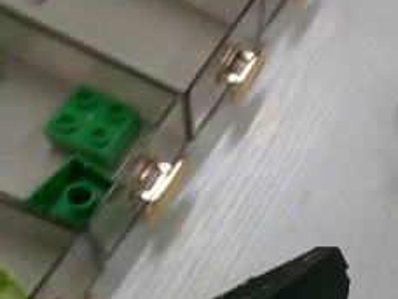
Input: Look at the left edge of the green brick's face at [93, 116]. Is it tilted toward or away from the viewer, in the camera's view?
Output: away from the viewer
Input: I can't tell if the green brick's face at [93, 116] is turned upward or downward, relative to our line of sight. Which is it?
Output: upward
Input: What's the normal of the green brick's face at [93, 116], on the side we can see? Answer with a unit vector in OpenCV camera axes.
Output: [-0.08, -0.41, -0.91]
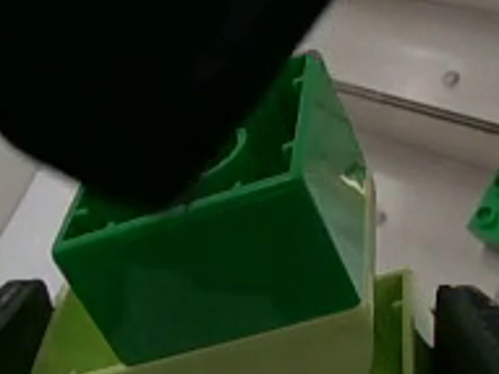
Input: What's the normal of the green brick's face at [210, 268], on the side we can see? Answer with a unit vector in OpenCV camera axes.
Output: [-0.12, 0.52, -0.85]
